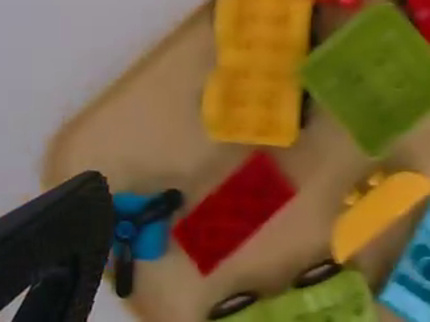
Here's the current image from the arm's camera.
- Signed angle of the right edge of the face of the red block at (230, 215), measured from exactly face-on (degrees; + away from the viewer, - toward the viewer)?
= -13
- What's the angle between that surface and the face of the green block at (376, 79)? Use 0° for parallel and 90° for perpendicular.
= 3 degrees
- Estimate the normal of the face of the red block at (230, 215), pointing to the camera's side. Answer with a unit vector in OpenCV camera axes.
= [-0.26, -0.01, -0.97]
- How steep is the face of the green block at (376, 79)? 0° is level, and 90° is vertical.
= 2 degrees
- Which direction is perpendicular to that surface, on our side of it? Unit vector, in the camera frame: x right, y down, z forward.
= [-0.28, 0.04, -0.96]
